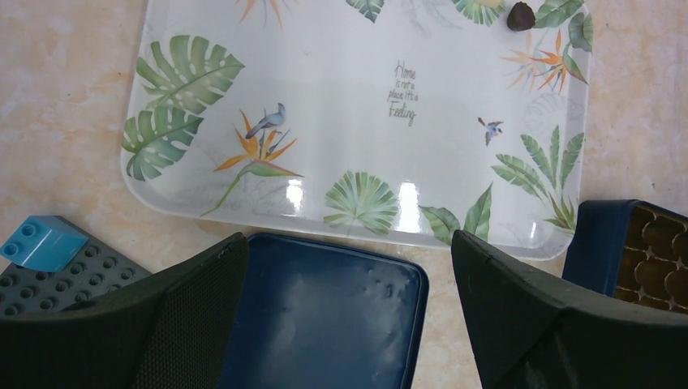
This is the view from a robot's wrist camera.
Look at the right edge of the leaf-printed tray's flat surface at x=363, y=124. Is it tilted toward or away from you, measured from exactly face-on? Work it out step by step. Normal (right, down, forward): [0.22, -0.04, -0.97]
Result: away
